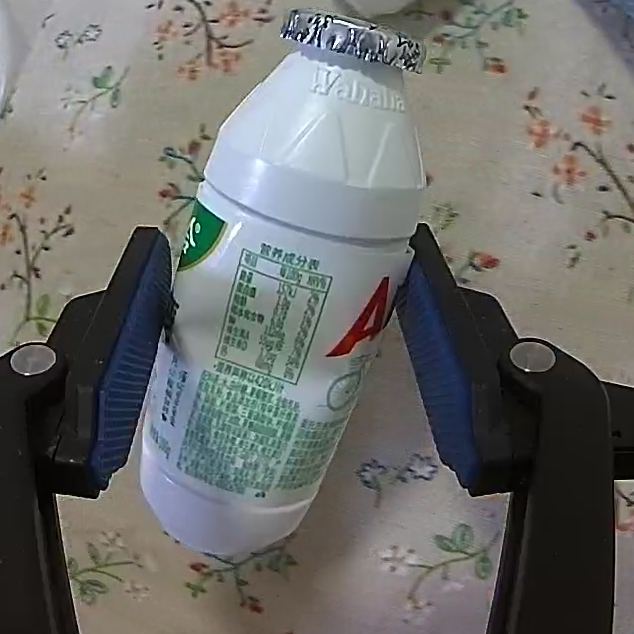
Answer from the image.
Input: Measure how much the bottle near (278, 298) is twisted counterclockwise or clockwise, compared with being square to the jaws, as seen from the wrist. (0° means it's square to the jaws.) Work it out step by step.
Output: Ends: upper (339, 35); lower (211, 556)
Axis, lower to upper (right, down, forward): [0.23, -0.90, -0.36]
Fingers: [-0.05, -0.59, 0.81]
Result: clockwise by 13°
